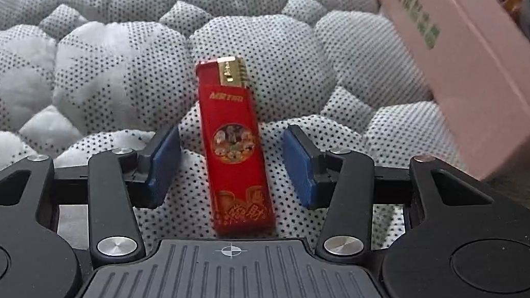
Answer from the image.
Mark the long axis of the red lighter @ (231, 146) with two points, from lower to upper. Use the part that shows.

(244, 233) and (218, 58)

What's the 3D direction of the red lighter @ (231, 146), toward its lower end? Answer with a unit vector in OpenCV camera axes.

x=0.18, y=0.89, z=-0.41

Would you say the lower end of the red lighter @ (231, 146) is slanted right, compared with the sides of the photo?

Yes

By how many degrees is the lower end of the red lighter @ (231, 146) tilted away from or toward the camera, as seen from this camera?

Toward by 27 degrees

